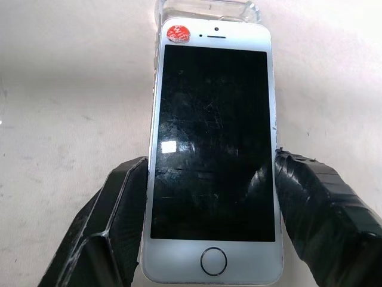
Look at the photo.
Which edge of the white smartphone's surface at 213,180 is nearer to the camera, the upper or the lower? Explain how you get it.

Normal (right, down, forward): (0.06, -0.29, -0.95)
Result: The lower edge.

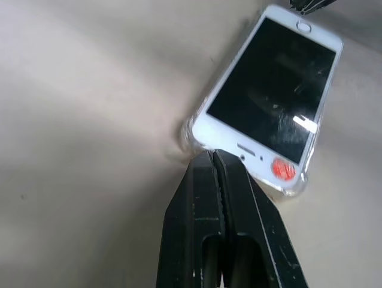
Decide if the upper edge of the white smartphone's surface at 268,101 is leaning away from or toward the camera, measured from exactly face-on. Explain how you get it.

Normal (right, down, forward): (0.16, -0.43, -0.89)
Result: Away from the camera.

